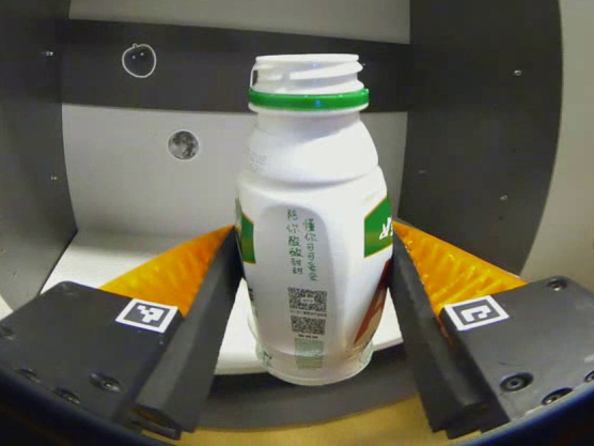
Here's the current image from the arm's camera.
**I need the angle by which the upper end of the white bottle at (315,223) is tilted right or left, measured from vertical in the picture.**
left by 1°

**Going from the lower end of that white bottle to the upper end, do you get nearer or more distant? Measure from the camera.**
nearer

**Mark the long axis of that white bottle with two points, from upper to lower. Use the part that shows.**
(311,54) and (318,384)

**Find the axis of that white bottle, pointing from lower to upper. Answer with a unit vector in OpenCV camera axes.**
[-0.03, -0.89, -0.45]

